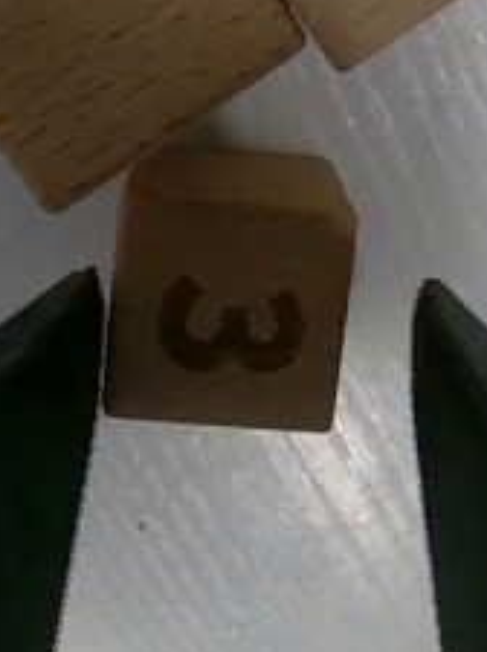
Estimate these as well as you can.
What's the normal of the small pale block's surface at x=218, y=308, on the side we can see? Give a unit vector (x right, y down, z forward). (0.05, 0.37, -0.93)
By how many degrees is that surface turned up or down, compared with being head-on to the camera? down by 21 degrees
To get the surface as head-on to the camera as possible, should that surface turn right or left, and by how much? turn it left by 2 degrees
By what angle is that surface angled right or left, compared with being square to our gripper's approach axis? right by 8 degrees
